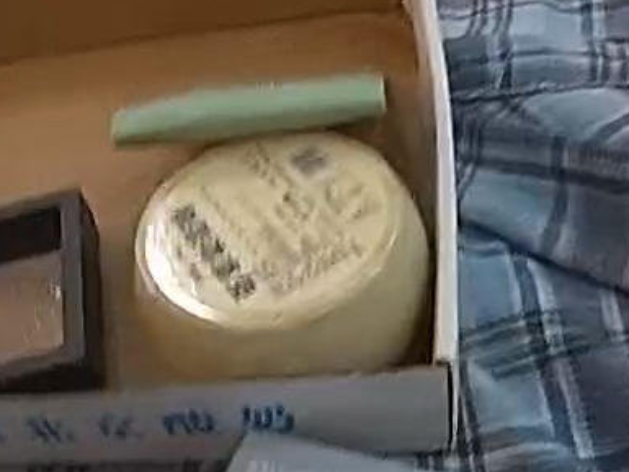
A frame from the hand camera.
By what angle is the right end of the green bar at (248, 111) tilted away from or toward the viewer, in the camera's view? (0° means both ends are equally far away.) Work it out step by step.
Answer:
Ends: right (387, 96); left (109, 128)
Axis, left to right (right, down, forward): [0.99, -0.10, -0.04]
Result: 5 degrees toward
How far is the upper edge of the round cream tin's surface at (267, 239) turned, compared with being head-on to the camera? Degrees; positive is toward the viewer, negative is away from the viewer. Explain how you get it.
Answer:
Normal (right, down, forward): [-0.17, -0.67, -0.73]
Result: -43
